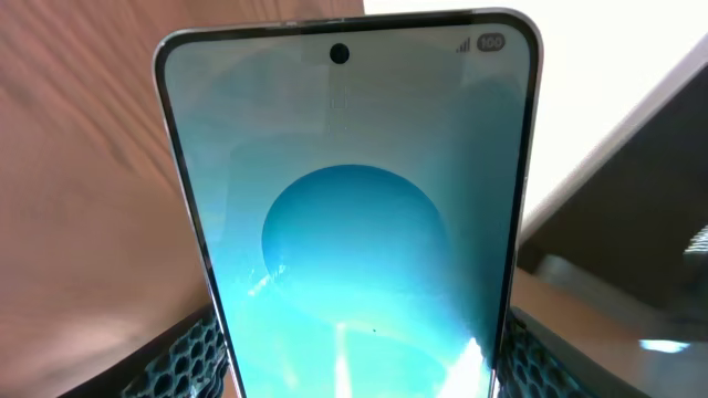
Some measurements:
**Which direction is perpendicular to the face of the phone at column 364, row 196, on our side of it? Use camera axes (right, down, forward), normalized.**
[-0.05, 0.36, -0.93]

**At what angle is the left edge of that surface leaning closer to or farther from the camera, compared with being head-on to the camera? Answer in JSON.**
{"direction": "farther", "degrees": 1}

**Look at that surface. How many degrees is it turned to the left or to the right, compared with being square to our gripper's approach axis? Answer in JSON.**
{"direction": "left", "degrees": 2}

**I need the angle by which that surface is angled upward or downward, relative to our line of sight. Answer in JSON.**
{"direction": "down", "degrees": 21}

